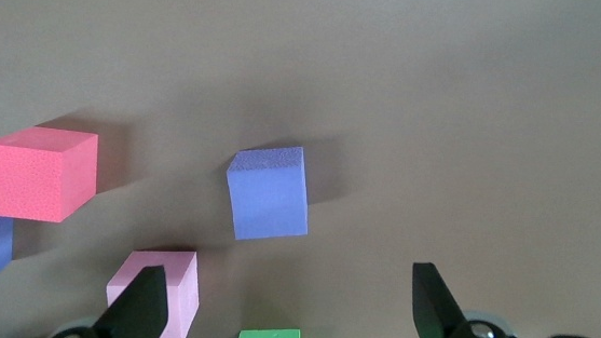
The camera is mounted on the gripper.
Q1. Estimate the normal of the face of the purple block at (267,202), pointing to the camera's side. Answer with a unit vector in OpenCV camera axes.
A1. [-0.02, 0.32, -0.95]

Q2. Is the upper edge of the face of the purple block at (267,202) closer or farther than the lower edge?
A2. closer

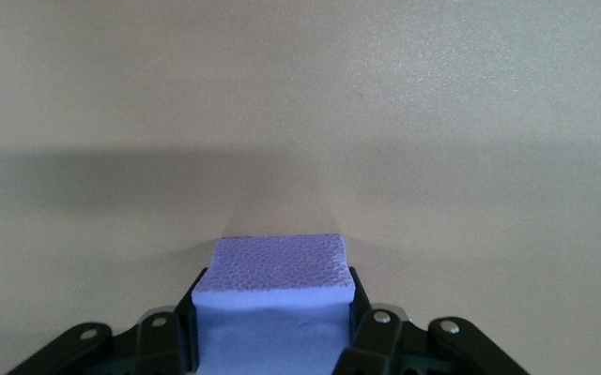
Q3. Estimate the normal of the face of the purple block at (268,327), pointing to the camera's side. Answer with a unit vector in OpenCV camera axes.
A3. [0.01, 0.16, -0.99]

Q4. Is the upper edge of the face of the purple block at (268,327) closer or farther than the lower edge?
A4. closer

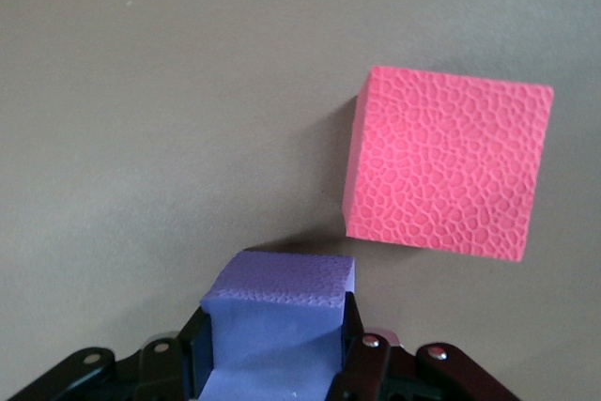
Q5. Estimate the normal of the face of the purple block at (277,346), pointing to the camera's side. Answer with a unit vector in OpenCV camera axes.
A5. [-0.13, 0.20, -0.97]

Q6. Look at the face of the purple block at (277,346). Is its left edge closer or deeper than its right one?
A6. deeper

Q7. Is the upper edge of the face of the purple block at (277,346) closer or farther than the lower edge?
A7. closer

